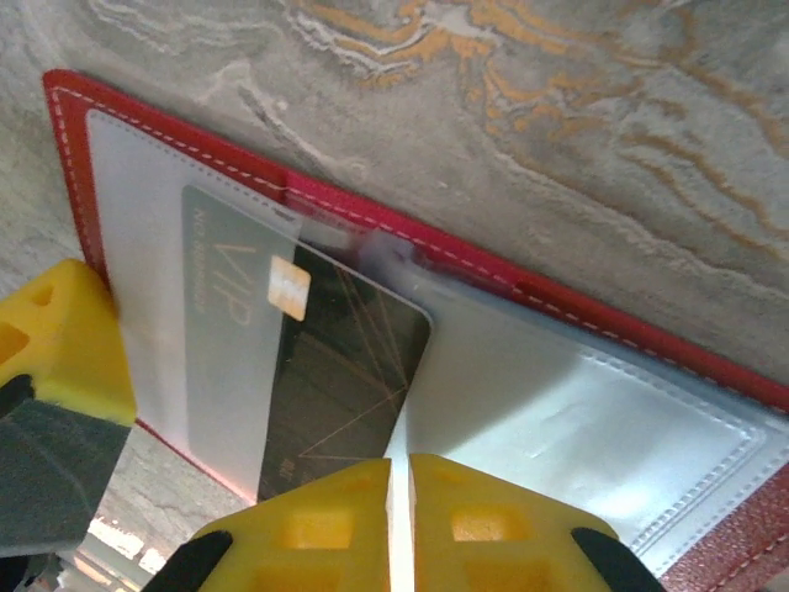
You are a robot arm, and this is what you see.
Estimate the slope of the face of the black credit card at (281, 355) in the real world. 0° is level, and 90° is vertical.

1 degree

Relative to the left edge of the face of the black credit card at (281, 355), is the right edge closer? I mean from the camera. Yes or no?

Yes

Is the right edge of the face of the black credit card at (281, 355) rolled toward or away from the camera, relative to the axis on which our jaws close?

Toward

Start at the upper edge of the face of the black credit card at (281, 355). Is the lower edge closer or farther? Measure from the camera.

Farther

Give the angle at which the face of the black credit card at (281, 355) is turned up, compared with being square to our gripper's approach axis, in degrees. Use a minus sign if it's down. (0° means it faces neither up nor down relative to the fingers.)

-5

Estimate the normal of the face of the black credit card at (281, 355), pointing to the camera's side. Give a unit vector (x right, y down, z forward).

[-0.42, 0.47, -0.78]

